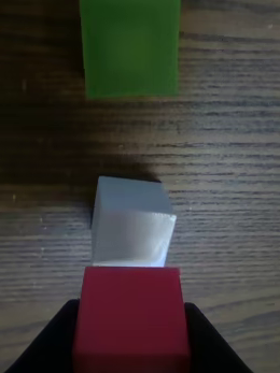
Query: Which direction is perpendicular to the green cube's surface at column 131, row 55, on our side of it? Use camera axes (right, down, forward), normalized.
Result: x=0.15, y=0.44, z=-0.89
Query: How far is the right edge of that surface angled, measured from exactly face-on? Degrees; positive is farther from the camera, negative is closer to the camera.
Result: 7
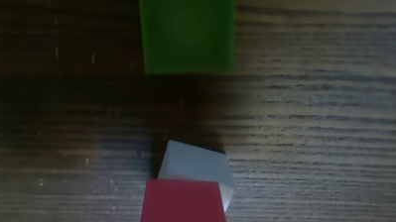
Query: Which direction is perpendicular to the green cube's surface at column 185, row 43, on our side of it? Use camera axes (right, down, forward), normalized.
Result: x=0.08, y=0.35, z=-0.93
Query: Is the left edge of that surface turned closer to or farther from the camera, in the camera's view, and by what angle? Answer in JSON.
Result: {"direction": "closer", "degrees": 2}
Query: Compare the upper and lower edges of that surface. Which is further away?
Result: Lower
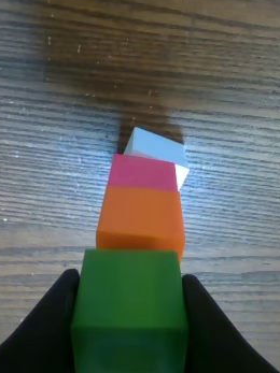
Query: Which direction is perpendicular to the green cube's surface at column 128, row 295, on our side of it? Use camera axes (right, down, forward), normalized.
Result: x=0.02, y=-0.79, z=-0.62
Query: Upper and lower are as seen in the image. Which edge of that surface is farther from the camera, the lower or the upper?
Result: Upper
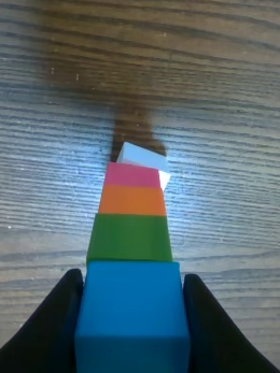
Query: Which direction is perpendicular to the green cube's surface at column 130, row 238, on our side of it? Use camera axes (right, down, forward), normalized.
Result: x=0.06, y=-0.91, z=-0.40
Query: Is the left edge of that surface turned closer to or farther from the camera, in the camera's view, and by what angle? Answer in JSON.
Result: {"direction": "closer", "degrees": 6}
